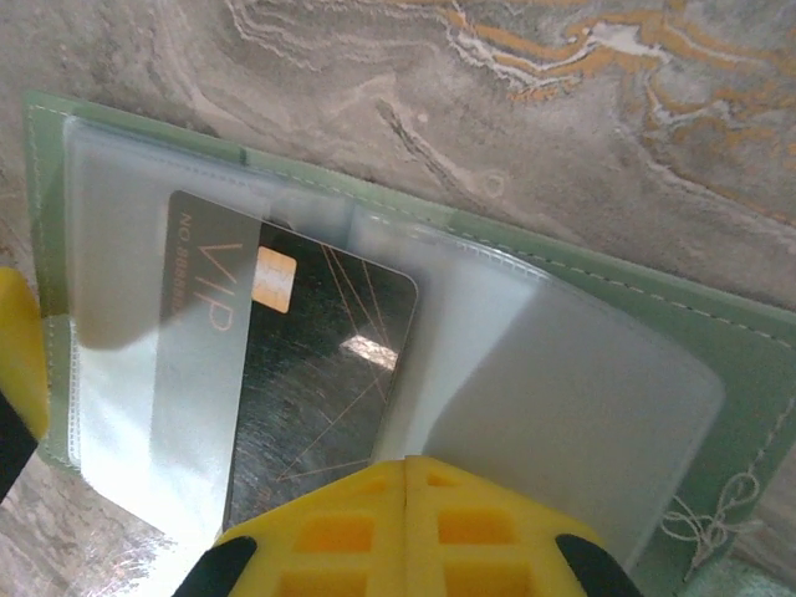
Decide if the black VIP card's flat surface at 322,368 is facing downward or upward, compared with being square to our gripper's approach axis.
Up
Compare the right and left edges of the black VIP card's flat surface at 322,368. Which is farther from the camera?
Left
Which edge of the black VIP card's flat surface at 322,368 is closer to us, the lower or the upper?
Upper
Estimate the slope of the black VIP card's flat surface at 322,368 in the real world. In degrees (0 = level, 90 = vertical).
0°
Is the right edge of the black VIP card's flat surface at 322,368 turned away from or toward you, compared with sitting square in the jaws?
Toward
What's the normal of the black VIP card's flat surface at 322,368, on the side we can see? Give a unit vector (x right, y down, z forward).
(-0.38, 0.22, -0.90)
